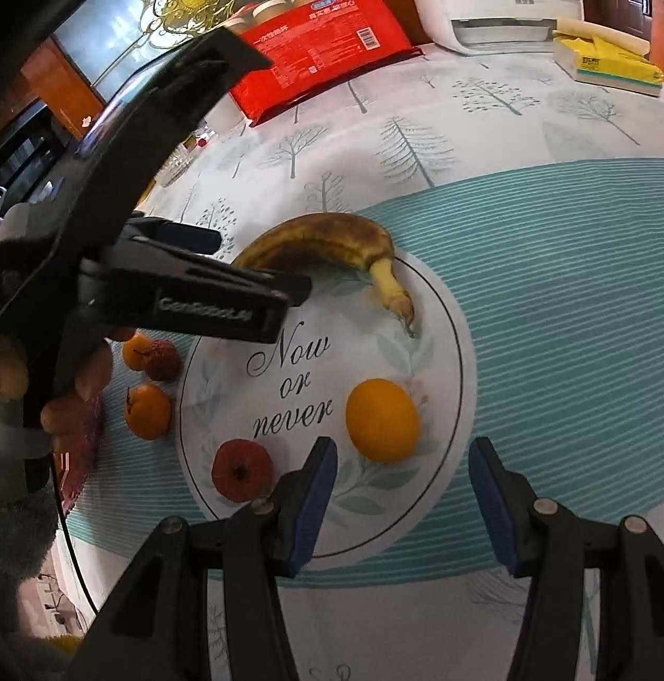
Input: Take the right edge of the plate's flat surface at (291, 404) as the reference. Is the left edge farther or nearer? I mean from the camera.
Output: farther
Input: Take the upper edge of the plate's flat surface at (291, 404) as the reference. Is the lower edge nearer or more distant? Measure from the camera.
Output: nearer
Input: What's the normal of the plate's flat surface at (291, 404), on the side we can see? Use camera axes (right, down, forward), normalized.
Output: x=-0.42, y=-0.41, z=-0.81
